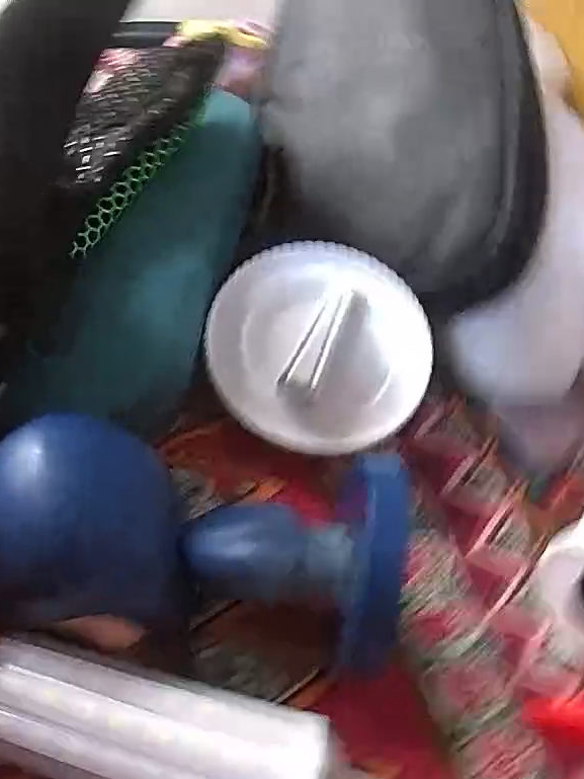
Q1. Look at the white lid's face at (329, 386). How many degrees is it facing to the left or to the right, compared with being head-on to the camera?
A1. Right by 12 deg.

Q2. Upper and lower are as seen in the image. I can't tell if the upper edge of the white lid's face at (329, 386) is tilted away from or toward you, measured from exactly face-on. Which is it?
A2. Away.

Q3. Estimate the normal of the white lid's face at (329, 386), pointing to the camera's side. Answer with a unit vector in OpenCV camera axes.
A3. [0.14, -0.23, -0.96]

